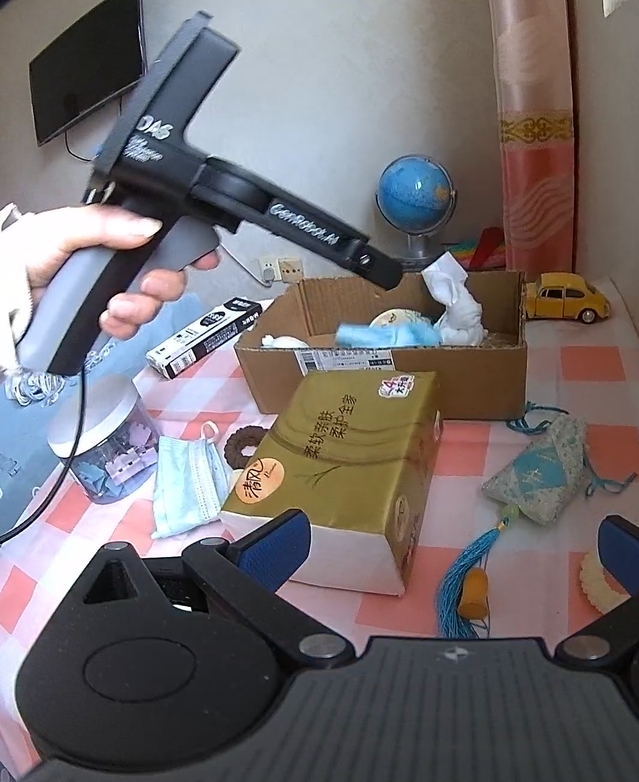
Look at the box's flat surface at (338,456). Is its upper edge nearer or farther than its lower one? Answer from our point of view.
farther
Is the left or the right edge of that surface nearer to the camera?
right
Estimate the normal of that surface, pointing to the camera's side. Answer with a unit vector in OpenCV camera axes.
(-0.25, -0.80, -0.55)
